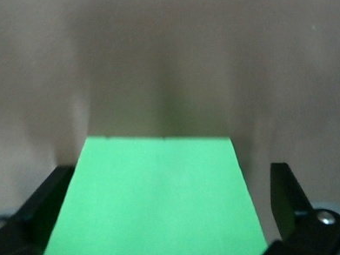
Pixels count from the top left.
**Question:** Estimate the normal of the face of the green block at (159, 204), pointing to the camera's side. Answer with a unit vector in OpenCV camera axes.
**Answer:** (0.04, -0.83, -0.56)

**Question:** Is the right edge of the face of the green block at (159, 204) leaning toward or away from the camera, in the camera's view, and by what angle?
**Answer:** away by 1 degree

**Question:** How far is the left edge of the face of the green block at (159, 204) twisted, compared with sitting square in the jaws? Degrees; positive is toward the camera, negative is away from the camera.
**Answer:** 5

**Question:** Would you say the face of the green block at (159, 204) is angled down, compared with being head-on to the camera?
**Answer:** no

